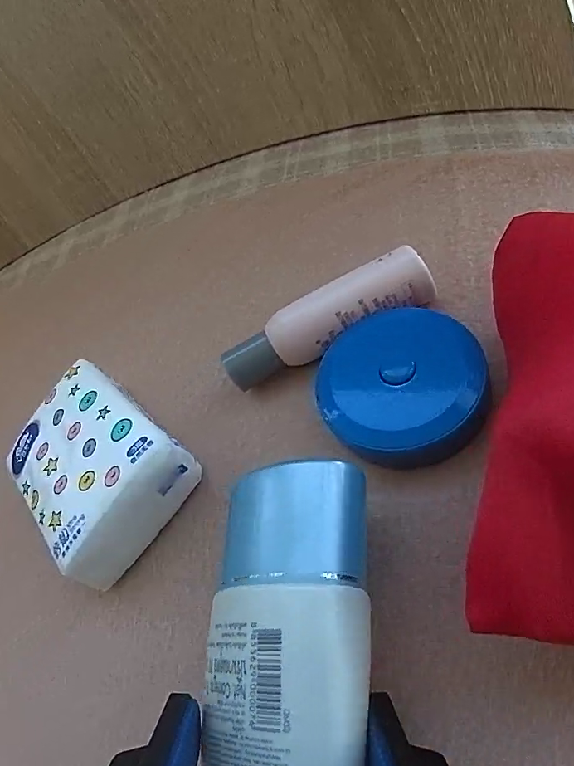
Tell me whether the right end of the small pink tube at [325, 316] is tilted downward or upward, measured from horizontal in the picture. upward
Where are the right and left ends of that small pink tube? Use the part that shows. [423, 260] and [229, 378]
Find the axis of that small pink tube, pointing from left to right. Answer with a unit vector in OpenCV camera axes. (0.82, -0.54, -0.19)
